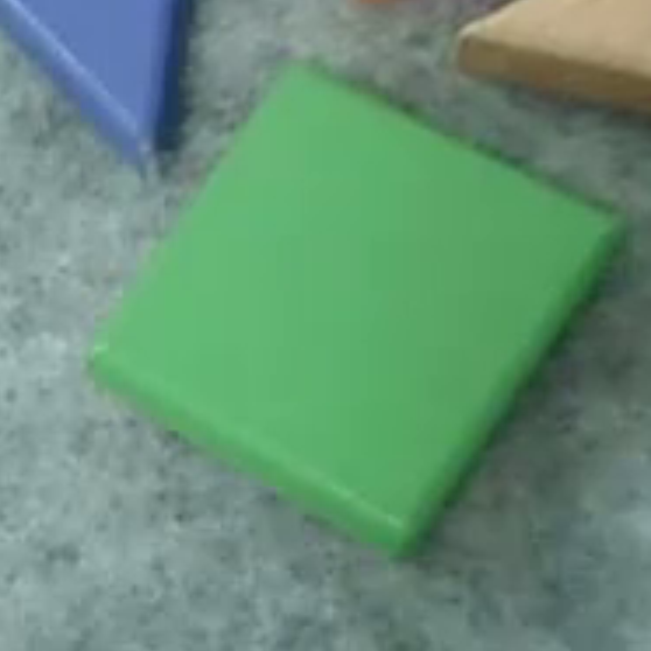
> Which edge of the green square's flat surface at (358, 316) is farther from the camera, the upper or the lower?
The upper edge.
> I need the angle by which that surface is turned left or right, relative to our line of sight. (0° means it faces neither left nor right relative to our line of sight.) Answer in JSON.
{"direction": "none", "degrees": 0}
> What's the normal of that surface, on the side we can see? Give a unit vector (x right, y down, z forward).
(-0.02, -0.39, -0.92)
